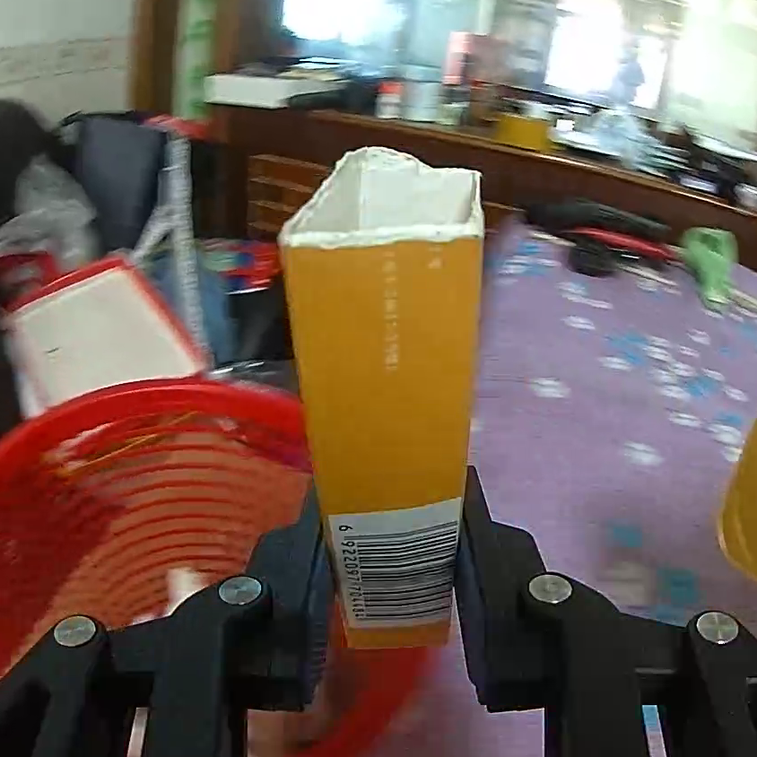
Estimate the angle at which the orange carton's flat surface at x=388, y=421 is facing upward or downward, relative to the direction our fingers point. 17 degrees down.
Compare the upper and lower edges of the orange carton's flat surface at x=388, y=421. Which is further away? Lower.
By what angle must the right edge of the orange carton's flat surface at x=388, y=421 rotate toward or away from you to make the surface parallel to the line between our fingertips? Turn it 5 degrees toward me.
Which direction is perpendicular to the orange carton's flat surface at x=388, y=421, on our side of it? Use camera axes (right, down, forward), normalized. x=0.07, y=0.59, z=-0.81
